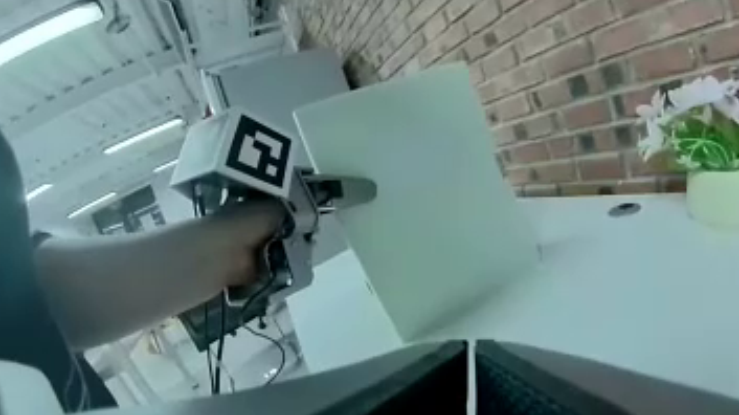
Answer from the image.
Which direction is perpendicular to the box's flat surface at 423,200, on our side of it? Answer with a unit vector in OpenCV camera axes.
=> (0.16, 0.05, -0.99)
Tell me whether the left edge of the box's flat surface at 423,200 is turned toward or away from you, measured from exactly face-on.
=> Toward.
